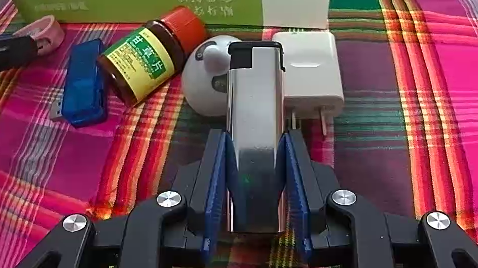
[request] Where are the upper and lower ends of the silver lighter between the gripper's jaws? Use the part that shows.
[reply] (254,41) and (257,234)
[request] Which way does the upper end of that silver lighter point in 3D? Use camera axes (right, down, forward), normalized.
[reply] (0.00, -0.97, 0.22)
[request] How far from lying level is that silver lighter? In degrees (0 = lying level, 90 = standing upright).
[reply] 15°
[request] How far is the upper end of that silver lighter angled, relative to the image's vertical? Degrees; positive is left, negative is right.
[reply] 1
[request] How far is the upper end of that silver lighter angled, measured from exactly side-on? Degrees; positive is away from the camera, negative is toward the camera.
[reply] 13
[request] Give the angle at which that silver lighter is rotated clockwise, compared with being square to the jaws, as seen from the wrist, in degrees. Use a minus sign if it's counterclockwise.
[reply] -1
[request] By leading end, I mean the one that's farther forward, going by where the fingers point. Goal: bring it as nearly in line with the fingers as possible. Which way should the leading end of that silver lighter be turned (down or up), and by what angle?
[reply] turn it down by 49°
